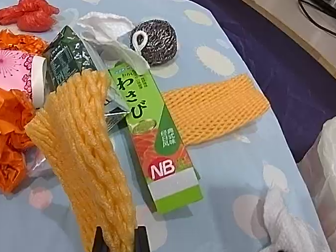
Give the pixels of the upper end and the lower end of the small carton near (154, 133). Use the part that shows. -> (127, 60) and (179, 207)
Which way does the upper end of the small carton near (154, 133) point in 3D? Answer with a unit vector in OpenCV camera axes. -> (-0.30, -0.75, 0.59)
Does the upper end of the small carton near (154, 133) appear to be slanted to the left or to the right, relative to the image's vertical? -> Left.
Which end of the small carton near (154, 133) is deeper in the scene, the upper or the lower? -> Upper.
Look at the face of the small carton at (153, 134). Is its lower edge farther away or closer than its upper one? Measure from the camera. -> Closer.
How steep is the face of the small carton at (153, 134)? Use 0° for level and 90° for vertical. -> 26°.
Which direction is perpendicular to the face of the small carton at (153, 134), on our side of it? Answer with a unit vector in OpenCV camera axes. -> (-0.16, -0.58, -0.80)
